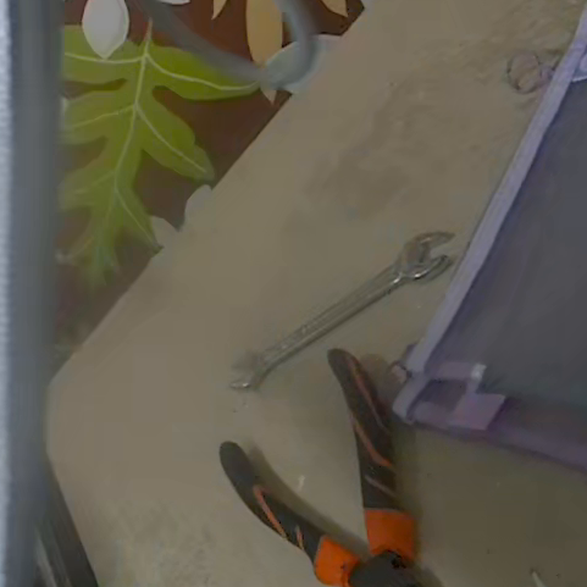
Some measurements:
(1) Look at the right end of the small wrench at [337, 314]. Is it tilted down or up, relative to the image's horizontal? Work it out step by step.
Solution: Ends: right [454, 237]; left [230, 384]
Result: up
